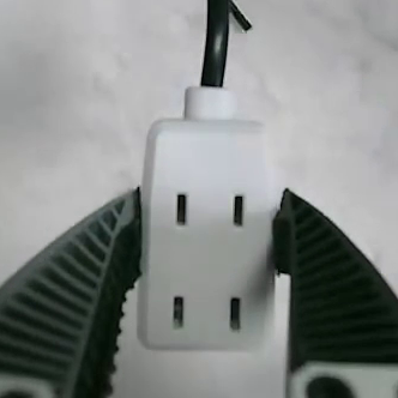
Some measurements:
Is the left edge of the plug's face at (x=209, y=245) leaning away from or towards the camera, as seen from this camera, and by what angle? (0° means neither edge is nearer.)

4° towards the camera.

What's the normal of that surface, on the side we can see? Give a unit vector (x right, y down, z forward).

(0.05, 0.05, -1.00)

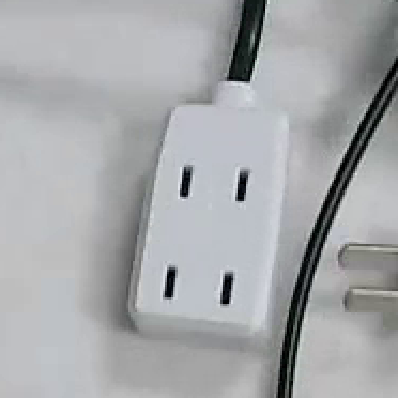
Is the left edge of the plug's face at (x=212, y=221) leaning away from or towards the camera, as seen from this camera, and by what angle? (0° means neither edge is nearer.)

3° away from the camera.

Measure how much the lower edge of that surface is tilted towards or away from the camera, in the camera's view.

18° towards the camera.

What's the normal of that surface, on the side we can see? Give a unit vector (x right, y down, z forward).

(-0.07, -0.32, -0.94)

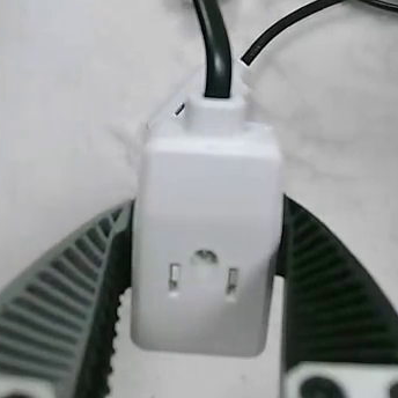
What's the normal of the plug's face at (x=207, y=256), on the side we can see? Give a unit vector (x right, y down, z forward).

(-0.01, 0.28, -0.96)

